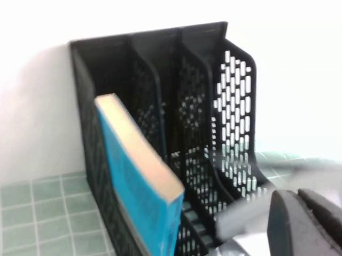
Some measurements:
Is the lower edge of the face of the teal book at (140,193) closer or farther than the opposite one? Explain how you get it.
Normal (right, down, forward): (-0.85, 0.29, -0.45)
Result: farther
